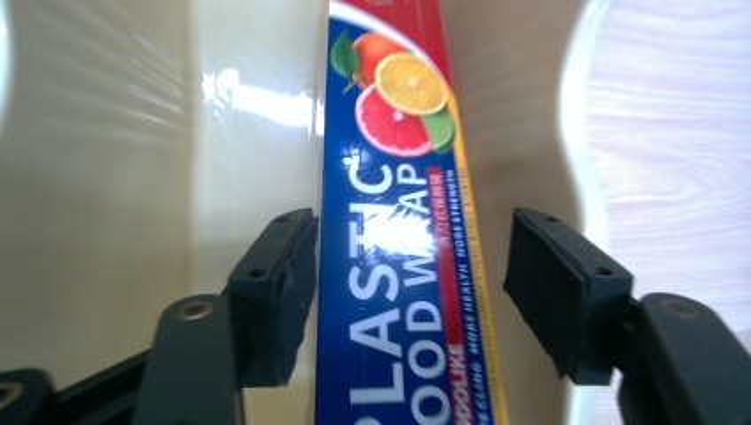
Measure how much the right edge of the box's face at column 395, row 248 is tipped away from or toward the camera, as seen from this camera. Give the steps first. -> Normal (right, down, forward): (0.16, -0.44, -0.88)
Result: 13 deg away from the camera
